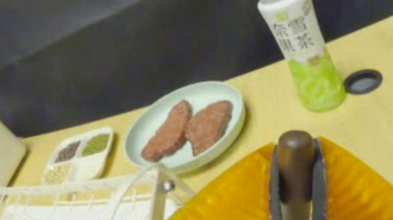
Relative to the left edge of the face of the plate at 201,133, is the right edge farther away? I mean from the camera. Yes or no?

no

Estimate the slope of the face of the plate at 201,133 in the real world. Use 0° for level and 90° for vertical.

2 degrees

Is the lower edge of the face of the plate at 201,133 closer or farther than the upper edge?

closer

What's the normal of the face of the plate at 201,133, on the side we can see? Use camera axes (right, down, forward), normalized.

x=-0.52, y=-0.70, z=-0.49

